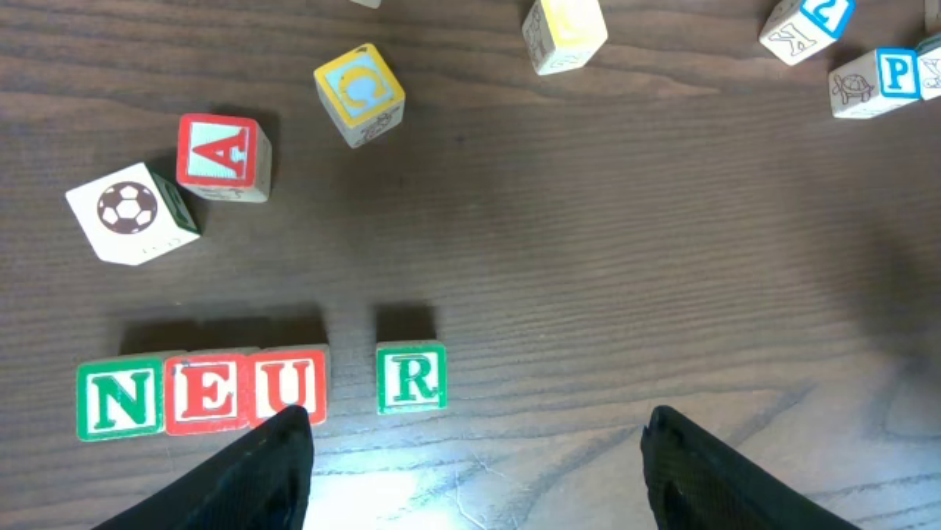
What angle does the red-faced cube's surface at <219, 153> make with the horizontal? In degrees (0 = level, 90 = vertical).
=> 2 degrees
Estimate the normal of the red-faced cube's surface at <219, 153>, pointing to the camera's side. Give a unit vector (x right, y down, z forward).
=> [0.20, -0.05, -0.98]
